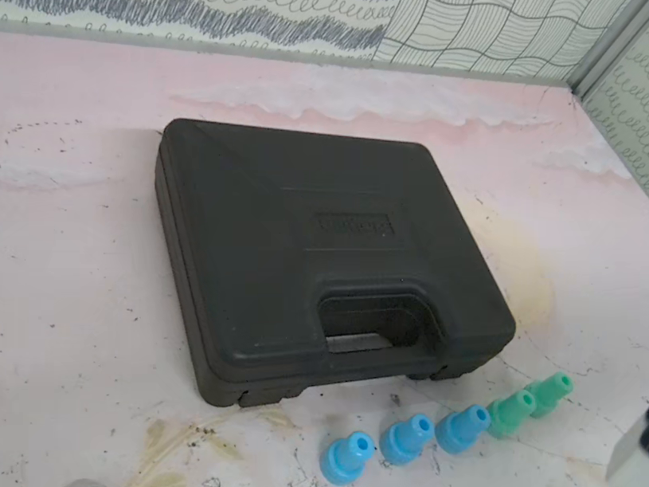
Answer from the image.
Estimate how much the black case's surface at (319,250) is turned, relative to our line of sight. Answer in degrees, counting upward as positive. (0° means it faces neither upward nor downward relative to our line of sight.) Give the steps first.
Normal (right, down, forward): x=0.38, y=-0.63, z=-0.68
Result: 42
